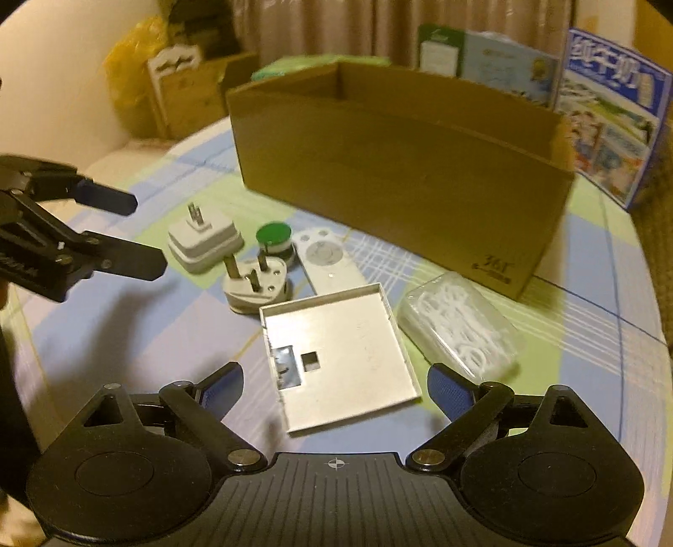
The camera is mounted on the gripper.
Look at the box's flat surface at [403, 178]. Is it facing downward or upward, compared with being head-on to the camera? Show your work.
Normal (right, down, forward): [-0.56, 0.62, -0.54]
Result: downward
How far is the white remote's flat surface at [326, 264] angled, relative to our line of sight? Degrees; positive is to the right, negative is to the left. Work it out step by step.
Normal (right, down, forward): [-0.05, -0.69, -0.73]
Result: -6
